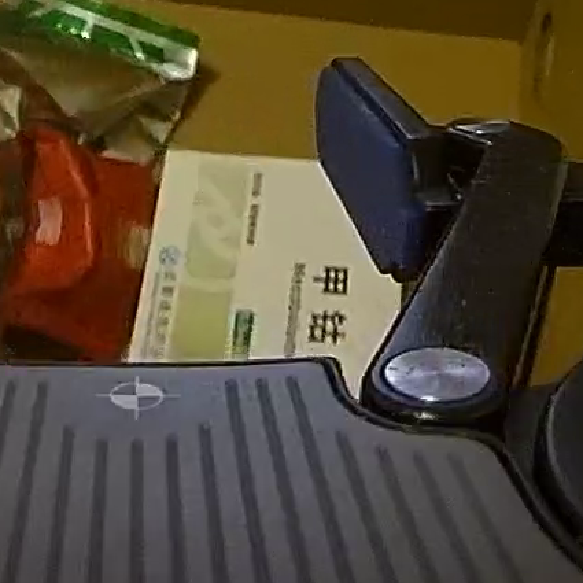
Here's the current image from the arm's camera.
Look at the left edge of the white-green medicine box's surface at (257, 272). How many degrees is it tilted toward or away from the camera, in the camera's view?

toward the camera by 2 degrees

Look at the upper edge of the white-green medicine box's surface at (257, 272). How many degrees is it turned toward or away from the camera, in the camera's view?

away from the camera by 23 degrees

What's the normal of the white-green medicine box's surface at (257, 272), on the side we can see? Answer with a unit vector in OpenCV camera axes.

(0.07, -0.37, -0.93)

